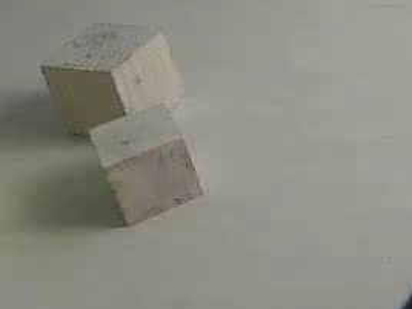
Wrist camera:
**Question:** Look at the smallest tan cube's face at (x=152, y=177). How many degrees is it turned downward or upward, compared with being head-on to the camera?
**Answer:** 33° down.

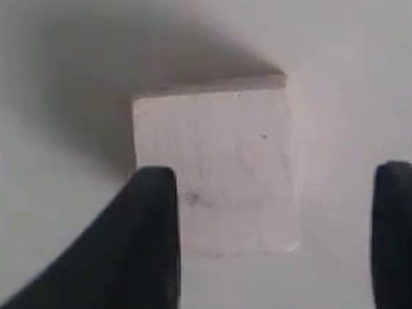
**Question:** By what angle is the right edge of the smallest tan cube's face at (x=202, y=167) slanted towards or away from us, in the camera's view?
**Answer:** 15° towards.

